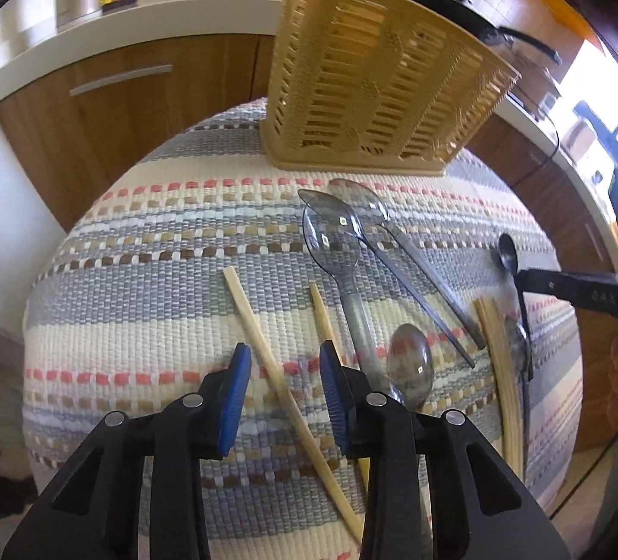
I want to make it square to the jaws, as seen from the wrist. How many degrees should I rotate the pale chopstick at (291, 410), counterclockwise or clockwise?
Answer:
Turn it clockwise by 30°
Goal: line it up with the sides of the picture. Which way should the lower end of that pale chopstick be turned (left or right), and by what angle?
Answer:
Turn it left by 27°
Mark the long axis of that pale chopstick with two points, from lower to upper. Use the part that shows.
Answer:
(366, 543) and (226, 267)
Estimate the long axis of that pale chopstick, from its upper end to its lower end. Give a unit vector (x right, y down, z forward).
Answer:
(0.45, 0.85, -0.26)
